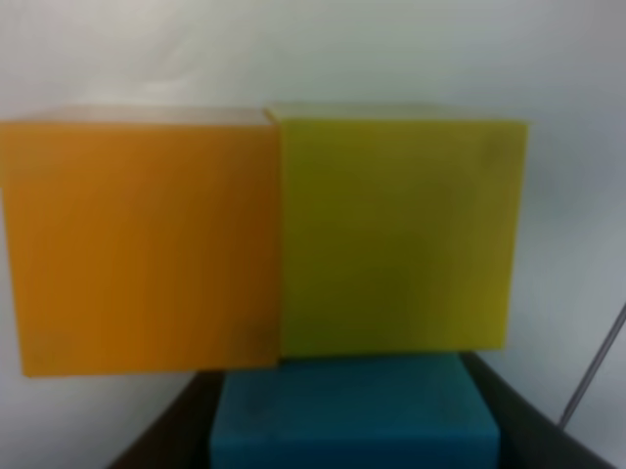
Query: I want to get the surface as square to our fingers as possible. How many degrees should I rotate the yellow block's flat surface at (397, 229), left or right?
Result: turn it left by 9°
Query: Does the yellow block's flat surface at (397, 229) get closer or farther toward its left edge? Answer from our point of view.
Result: closer
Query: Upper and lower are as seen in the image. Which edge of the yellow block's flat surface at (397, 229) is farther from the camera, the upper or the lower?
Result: the lower edge
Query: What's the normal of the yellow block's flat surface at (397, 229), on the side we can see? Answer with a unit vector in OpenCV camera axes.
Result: x=0.17, y=0.26, z=-0.95
